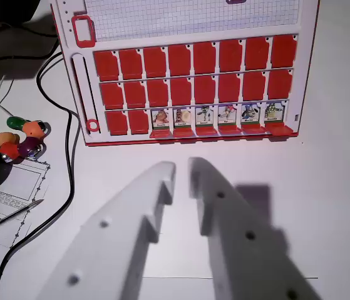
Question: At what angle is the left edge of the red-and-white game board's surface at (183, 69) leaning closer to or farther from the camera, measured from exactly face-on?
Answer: closer by 3 deg

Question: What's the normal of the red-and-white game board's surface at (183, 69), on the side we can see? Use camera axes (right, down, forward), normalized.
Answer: (0.01, 0.45, -0.89)

